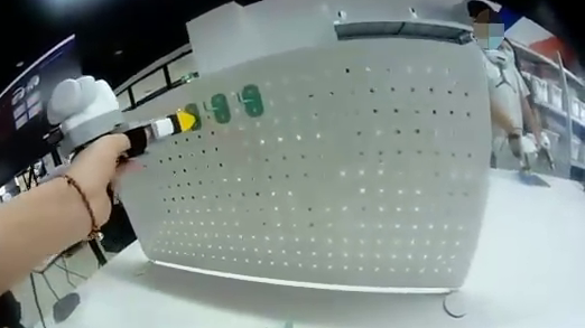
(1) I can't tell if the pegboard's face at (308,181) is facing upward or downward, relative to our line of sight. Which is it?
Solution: Down.
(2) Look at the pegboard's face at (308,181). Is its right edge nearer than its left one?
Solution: Yes.
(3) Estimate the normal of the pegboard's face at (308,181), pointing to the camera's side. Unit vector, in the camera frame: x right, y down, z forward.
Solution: (-0.26, 0.27, -0.93)
